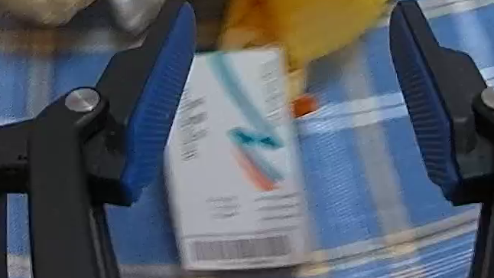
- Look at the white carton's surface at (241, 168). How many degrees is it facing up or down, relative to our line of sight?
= Down by 10 degrees
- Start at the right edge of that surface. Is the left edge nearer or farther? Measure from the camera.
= Farther
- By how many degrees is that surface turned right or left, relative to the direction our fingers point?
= Left by 3 degrees
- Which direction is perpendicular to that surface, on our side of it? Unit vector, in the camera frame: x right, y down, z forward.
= [-0.13, 0.11, -0.99]
